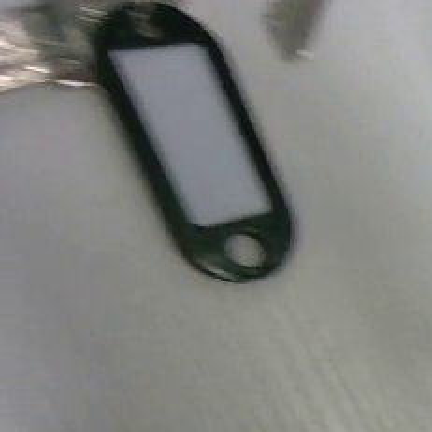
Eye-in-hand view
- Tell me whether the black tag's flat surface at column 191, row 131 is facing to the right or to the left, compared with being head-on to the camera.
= right
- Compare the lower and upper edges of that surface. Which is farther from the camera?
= the upper edge
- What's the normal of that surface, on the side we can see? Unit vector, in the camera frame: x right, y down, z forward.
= [0.18, -0.22, -0.96]
